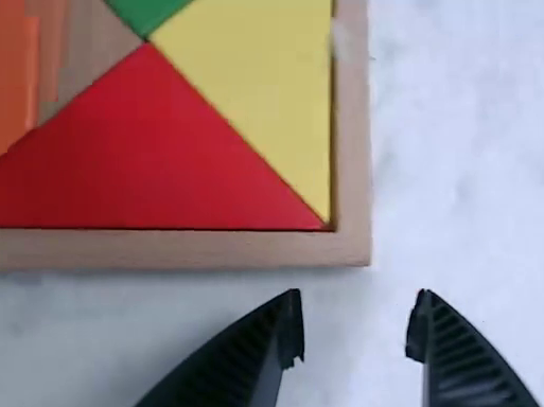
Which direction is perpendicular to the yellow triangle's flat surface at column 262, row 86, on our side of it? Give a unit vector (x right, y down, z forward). (0.05, -0.18, -0.98)
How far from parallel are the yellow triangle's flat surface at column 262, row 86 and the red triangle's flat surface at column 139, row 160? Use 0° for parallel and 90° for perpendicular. 1°
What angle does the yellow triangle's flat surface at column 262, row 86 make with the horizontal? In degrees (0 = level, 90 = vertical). 1°
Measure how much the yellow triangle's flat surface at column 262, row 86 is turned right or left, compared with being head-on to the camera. 3° right
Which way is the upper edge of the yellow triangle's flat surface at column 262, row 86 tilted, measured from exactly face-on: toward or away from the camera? Away from the camera
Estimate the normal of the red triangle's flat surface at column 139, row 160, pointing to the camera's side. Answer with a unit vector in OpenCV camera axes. (0.06, -0.19, -0.98)
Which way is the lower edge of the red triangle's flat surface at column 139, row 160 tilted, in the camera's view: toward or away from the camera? Toward the camera
